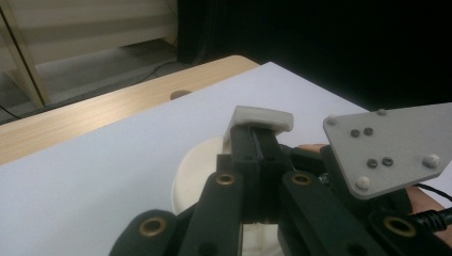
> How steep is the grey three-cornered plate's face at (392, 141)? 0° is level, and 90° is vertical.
22 degrees.
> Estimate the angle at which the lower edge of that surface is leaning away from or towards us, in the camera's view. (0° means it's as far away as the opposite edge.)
Towards us by 46 degrees.
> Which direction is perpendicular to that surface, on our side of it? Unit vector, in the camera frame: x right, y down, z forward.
(-0.23, -0.74, -0.64)
